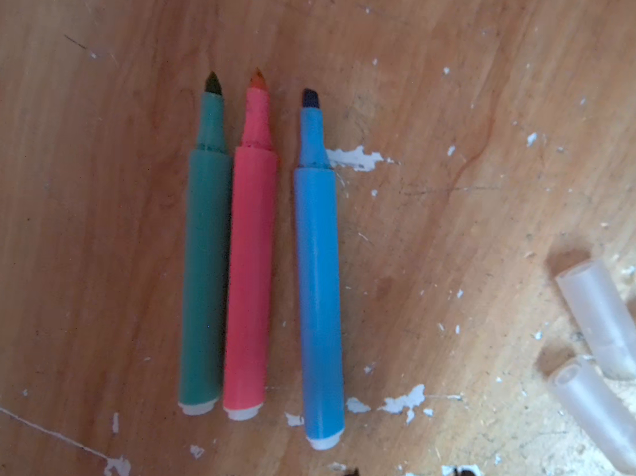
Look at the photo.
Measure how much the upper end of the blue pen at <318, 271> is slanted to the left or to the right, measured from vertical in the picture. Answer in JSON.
{"direction": "left", "degrees": 3}
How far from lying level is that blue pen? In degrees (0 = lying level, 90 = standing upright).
0 degrees
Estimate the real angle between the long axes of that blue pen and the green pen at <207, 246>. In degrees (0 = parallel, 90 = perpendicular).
9 degrees
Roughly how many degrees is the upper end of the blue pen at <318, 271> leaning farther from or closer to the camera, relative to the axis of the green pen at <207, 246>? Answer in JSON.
{"direction": "farther", "degrees": 3}
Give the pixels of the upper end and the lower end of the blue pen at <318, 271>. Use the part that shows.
<310, 89> and <327, 449>
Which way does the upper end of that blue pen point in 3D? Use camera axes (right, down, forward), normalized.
(-0.04, -1.00, -0.05)
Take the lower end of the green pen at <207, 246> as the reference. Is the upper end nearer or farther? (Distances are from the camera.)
Nearer
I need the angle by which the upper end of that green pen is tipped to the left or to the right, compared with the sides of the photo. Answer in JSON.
{"direction": "right", "degrees": 3}
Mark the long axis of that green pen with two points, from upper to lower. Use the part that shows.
<215, 73> and <199, 414>
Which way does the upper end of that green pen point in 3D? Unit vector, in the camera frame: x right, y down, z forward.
(0.10, -0.99, -0.10)
